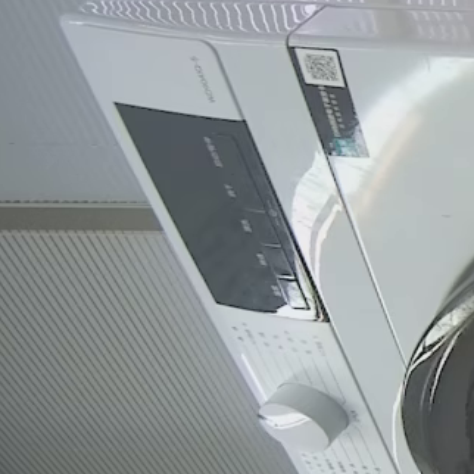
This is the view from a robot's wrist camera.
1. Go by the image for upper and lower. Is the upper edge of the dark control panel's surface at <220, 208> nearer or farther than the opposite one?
nearer
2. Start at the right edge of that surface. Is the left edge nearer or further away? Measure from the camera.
further away
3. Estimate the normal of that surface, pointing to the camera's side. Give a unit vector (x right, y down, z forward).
(-0.54, 0.58, -0.61)
